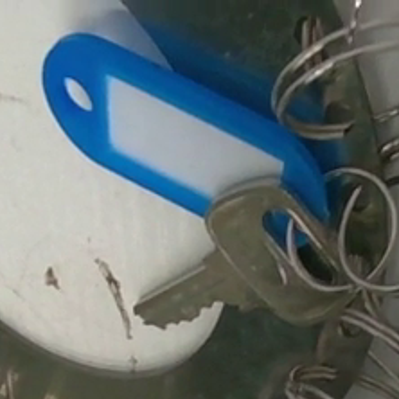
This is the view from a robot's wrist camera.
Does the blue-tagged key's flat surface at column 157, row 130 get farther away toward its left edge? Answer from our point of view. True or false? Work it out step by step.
Normal (right, down, forward): x=-0.50, y=0.40, z=-0.77
Result: True.
